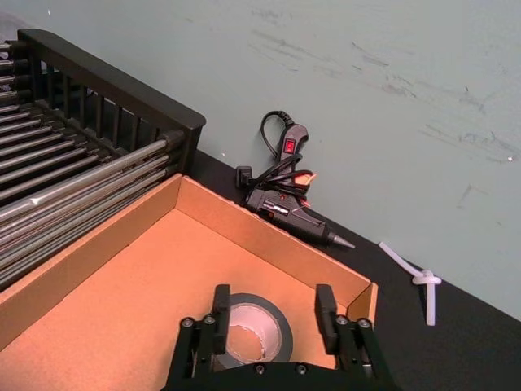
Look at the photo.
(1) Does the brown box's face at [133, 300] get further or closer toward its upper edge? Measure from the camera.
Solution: Further
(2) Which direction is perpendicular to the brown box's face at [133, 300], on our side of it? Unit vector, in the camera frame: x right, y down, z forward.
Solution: x=0.32, y=-0.76, z=-0.56
